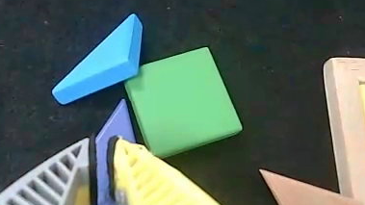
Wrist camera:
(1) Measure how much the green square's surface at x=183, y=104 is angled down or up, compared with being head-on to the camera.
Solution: 17° up
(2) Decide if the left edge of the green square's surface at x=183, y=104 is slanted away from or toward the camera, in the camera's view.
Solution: toward the camera
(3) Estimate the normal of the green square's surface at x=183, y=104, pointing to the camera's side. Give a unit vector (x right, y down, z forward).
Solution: x=0.20, y=-0.28, z=-0.94
